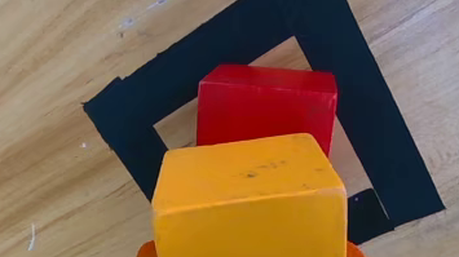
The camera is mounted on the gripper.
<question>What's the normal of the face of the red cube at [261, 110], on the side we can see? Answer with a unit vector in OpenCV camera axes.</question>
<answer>[-0.18, 0.28, -0.94]</answer>
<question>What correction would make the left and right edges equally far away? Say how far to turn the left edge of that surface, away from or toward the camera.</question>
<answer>Turn it toward the camera by 8 degrees.</answer>
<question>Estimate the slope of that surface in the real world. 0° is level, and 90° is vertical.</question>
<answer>3 degrees.</answer>
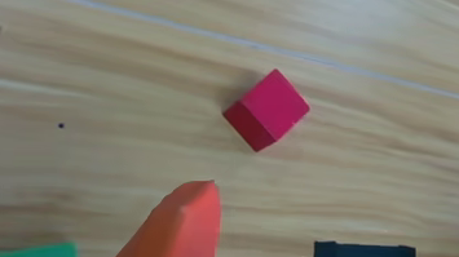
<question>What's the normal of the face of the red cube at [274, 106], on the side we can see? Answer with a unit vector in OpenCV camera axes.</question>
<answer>[0.29, -0.24, -0.93]</answer>
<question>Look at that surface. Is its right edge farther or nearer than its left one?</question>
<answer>Farther.</answer>
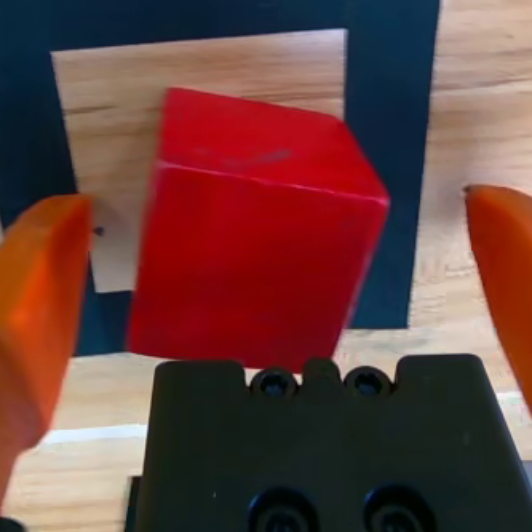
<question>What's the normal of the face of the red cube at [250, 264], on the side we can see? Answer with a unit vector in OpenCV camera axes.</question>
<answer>[0.04, 0.56, -0.82]</answer>
